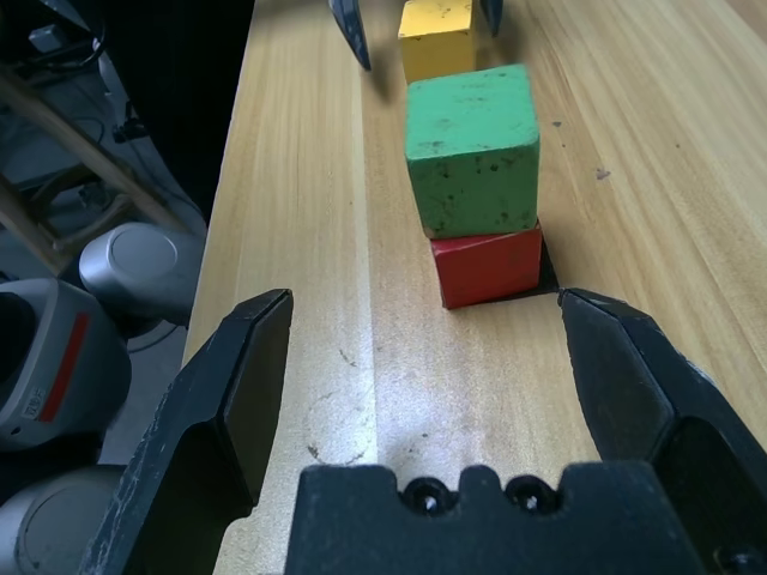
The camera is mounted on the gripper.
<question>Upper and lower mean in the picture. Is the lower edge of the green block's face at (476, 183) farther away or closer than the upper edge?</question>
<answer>Farther away</answer>
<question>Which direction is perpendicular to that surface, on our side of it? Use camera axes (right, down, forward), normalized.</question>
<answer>x=-0.03, y=0.84, z=-0.55</answer>
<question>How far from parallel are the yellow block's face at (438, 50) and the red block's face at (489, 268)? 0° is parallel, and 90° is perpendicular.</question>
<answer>16 degrees</answer>
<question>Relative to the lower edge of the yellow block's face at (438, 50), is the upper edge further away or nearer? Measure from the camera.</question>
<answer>Nearer</answer>
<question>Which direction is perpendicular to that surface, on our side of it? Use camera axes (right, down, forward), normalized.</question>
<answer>x=-0.14, y=0.81, z=-0.56</answer>
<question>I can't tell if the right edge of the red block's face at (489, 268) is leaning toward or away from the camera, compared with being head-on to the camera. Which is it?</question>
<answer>Away</answer>
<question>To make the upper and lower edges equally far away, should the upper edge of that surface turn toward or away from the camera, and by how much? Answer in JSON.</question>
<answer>{"turn": "away", "degrees": 51}</answer>
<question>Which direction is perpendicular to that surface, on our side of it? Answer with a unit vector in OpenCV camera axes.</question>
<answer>x=0.13, y=0.77, z=-0.62</answer>
